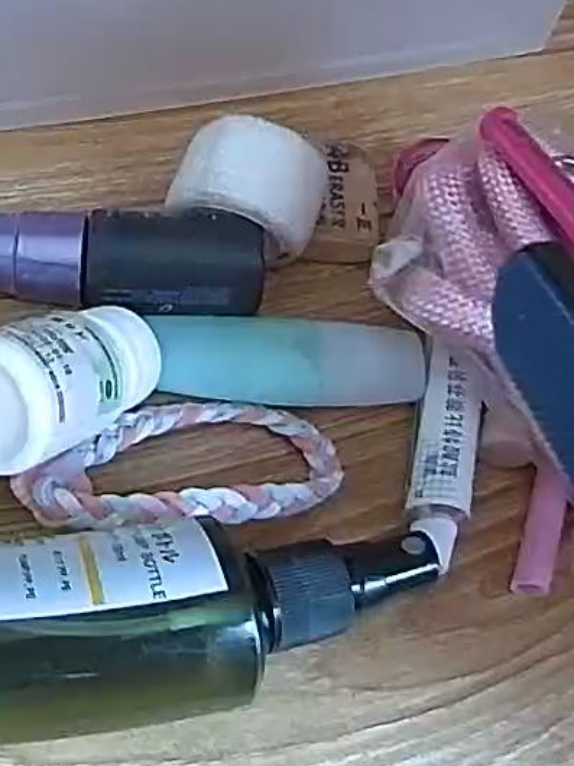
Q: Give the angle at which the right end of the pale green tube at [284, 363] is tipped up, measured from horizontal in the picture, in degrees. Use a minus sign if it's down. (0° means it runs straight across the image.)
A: -4
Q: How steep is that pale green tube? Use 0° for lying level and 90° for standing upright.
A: 2°
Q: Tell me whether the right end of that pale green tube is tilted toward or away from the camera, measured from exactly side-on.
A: away from the camera
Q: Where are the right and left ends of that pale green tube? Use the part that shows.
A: [426, 369] and [142, 351]
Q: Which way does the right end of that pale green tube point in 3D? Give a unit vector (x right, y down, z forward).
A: x=0.98, y=0.08, z=0.18
